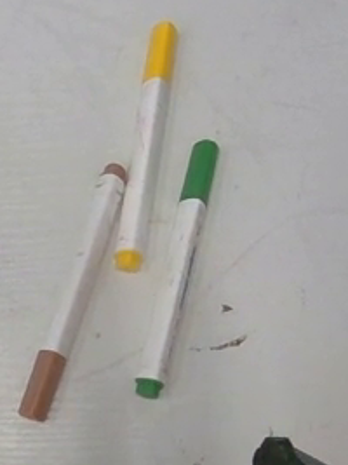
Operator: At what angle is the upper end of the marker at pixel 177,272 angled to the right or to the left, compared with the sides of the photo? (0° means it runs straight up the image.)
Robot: 13 degrees to the right
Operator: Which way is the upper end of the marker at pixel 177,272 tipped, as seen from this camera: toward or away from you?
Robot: Away from me
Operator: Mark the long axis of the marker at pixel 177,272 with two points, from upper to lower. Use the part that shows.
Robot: 208,140 and 147,398
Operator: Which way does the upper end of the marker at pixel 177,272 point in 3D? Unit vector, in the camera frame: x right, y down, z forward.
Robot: x=0.21, y=-0.91, z=0.37
